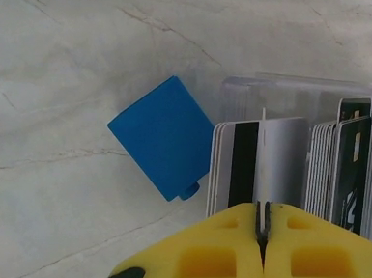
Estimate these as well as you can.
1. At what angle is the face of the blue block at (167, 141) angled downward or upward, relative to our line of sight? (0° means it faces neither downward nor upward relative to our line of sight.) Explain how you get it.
Normal (right, down, forward): (0.00, 0.17, -0.99)
Result: Downward by 10°.
